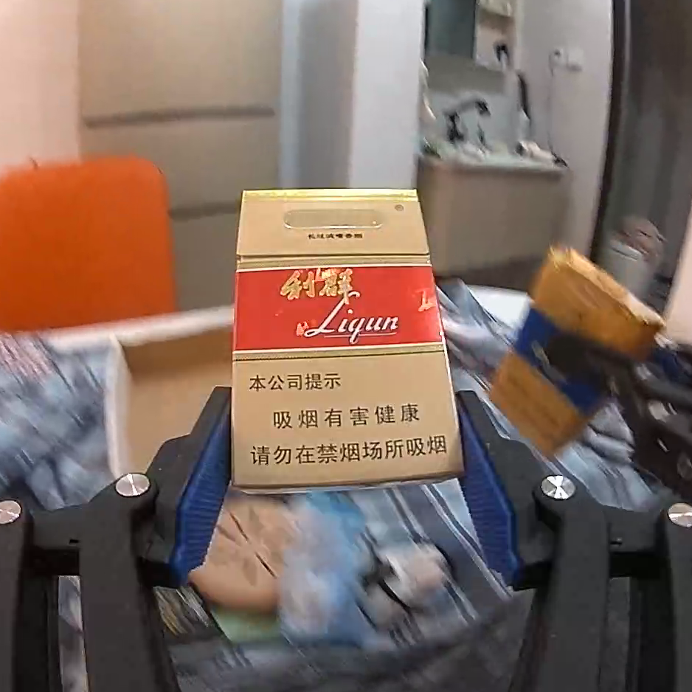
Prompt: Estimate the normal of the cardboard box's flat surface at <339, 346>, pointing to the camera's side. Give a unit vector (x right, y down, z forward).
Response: x=0.05, y=-0.38, z=-0.92

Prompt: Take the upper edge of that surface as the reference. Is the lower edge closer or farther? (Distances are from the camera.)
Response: closer

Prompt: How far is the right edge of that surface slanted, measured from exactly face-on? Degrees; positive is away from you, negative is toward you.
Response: 3

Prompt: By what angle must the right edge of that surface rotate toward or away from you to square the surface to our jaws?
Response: turn it 2 deg toward me

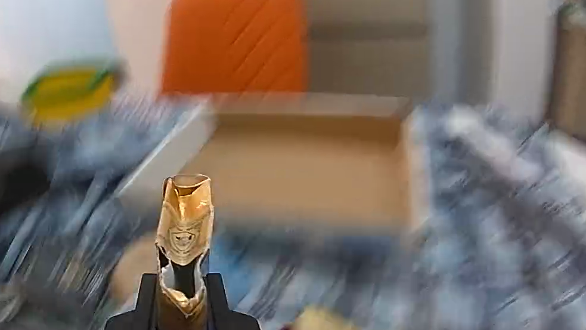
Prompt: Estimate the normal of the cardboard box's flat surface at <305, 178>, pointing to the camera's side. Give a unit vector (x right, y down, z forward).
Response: x=-0.04, y=-0.84, z=-0.54

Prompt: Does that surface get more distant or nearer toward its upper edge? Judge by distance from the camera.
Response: more distant

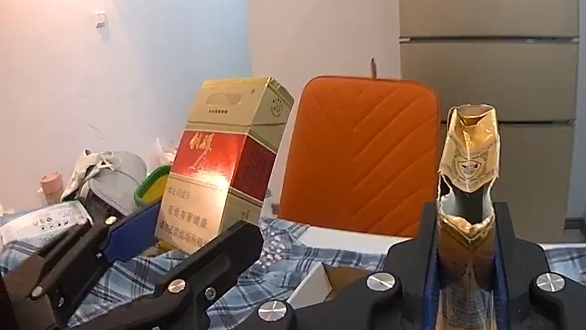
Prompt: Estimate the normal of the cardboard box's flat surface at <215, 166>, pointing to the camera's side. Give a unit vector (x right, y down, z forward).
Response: x=-0.58, y=-0.32, z=-0.75

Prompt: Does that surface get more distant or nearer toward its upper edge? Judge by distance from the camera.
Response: more distant

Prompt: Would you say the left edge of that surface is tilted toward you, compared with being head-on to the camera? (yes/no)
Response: no

